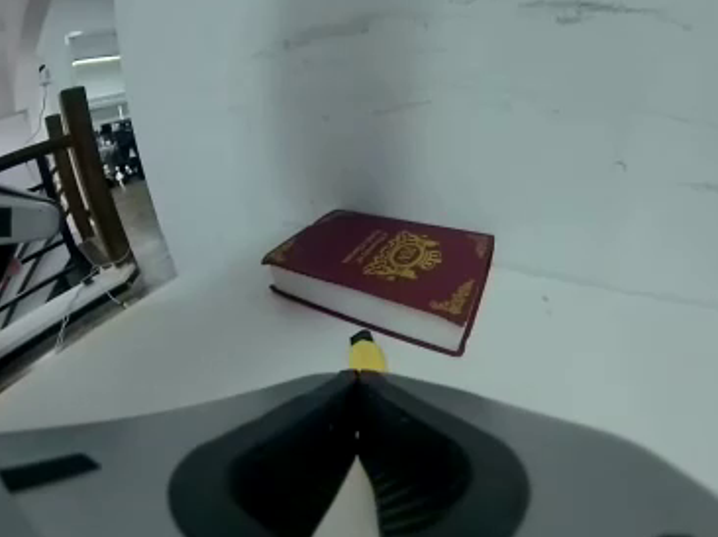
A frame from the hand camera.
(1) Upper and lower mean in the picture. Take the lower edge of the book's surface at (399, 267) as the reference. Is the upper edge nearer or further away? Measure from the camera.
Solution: further away
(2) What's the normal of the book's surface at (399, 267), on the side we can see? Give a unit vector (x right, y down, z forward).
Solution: [-0.08, -0.83, -0.56]
